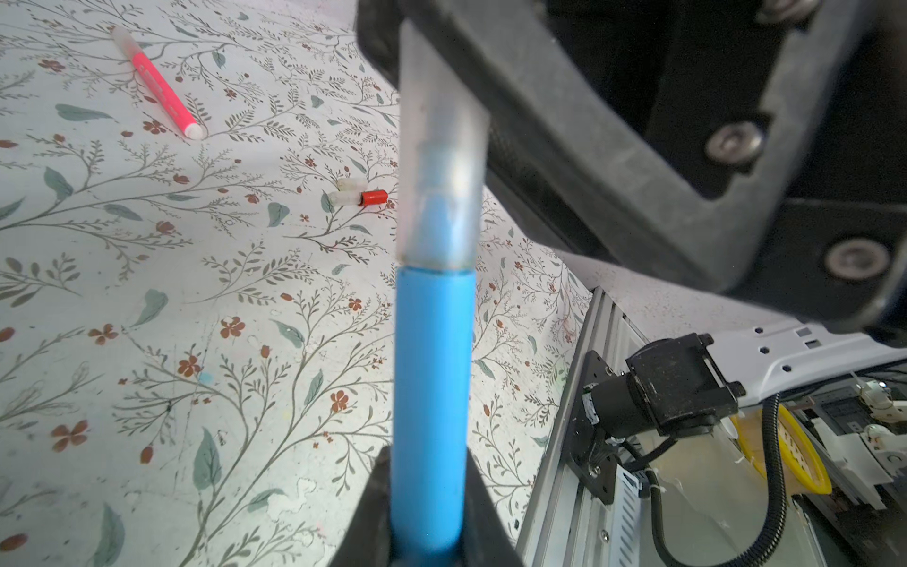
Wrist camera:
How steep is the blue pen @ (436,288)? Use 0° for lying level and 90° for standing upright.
40°

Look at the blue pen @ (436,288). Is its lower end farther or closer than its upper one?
farther

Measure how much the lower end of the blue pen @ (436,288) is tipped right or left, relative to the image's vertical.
left by 1°

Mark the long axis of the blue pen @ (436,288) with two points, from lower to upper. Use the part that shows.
(432,566) and (438,21)

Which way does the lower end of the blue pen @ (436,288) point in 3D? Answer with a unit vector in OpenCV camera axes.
(-0.02, 0.98, 0.17)

